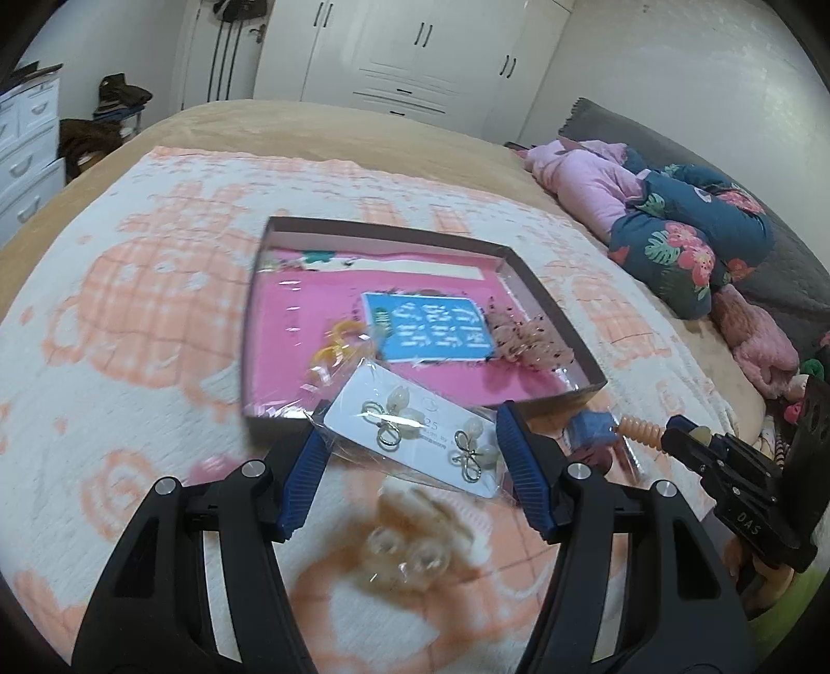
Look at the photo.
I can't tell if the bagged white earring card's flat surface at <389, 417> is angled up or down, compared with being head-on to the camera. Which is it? up
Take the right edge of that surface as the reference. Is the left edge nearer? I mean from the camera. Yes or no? yes
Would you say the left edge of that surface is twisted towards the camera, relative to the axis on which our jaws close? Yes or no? yes
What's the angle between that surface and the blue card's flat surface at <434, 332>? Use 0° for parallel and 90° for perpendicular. 3 degrees
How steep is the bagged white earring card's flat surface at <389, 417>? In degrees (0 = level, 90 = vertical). 1 degree
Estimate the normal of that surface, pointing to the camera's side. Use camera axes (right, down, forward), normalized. x=0.27, y=-0.68, z=-0.69
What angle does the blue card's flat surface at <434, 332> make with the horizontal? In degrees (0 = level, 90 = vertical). 2 degrees
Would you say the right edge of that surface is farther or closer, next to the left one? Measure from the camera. farther
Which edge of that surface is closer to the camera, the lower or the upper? the lower edge
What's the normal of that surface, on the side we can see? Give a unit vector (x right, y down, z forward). x=0.31, y=-0.66, z=-0.69
